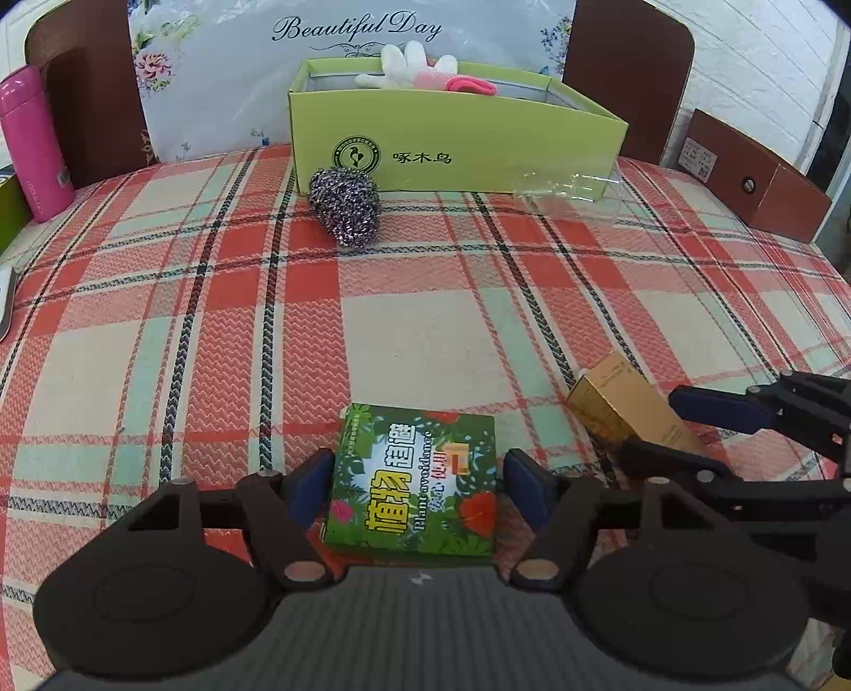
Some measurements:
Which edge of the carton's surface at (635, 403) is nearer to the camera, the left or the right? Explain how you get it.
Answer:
Normal (right, down, forward): [0.07, -0.63, -0.77]
Result: left
